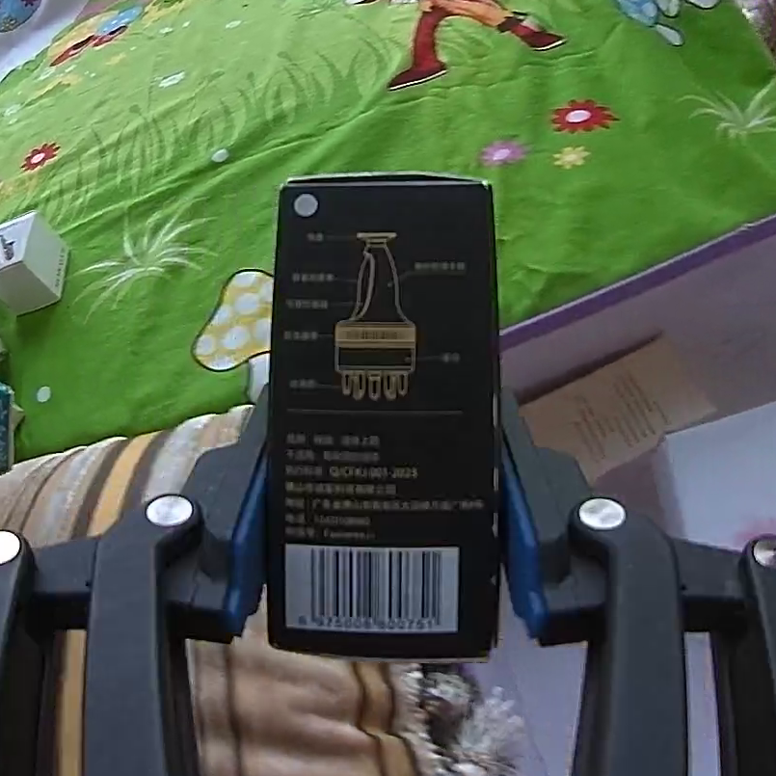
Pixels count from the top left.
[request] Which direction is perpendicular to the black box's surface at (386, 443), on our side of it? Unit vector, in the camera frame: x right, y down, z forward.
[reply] x=-0.03, y=-0.06, z=-1.00
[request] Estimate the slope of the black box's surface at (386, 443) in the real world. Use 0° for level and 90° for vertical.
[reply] 22 deg
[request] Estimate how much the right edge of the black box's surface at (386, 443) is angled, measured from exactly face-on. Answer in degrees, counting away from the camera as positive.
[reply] -2
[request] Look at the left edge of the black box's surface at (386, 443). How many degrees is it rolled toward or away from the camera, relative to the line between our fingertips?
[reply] Away from the camera by 2 deg
